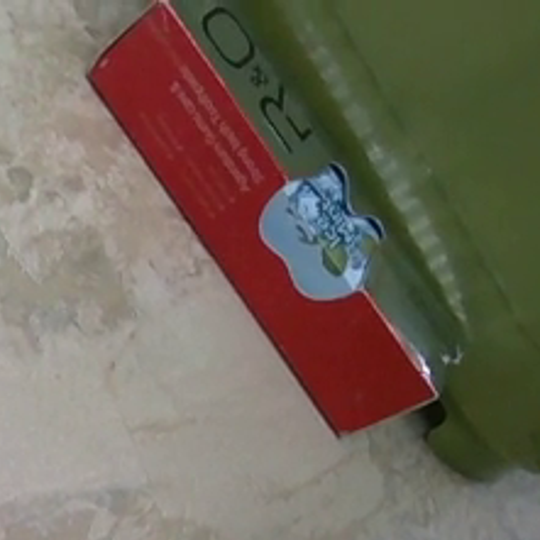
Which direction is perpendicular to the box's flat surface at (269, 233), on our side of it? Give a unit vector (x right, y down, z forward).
[-0.26, 0.34, -0.90]

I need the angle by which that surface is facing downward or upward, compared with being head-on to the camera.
19° down

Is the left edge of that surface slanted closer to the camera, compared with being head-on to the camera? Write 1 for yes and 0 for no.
0

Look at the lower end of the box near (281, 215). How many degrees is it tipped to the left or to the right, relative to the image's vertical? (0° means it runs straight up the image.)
34° right

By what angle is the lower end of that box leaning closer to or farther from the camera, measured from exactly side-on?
7° farther

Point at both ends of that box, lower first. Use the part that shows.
(413, 412) and (144, 13)

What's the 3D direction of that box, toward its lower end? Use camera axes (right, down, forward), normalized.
[0.56, 0.81, 0.15]

